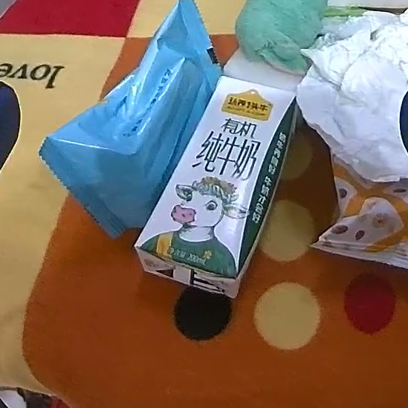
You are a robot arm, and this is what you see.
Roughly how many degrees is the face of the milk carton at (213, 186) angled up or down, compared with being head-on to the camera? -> 31 degrees up
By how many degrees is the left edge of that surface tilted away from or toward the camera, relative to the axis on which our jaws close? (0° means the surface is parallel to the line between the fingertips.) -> 3 degrees away
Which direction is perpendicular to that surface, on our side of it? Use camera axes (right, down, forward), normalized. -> [-0.05, -0.49, -0.87]
